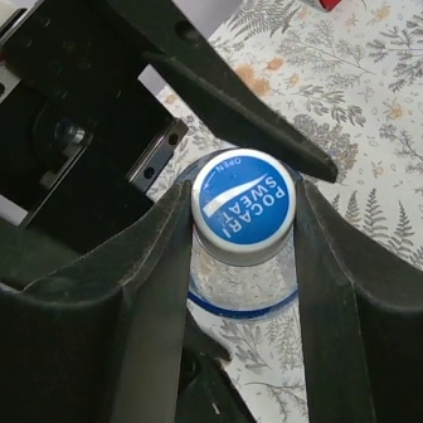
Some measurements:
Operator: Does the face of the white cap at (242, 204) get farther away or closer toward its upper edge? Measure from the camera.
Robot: Farther away
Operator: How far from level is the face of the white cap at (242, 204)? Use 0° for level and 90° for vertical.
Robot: 37 degrees
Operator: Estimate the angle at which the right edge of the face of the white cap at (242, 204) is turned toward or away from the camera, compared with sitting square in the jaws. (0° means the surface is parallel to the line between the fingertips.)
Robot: Away by 3 degrees
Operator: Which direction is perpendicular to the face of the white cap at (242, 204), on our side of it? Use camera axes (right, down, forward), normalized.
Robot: [-0.03, -0.17, -0.98]
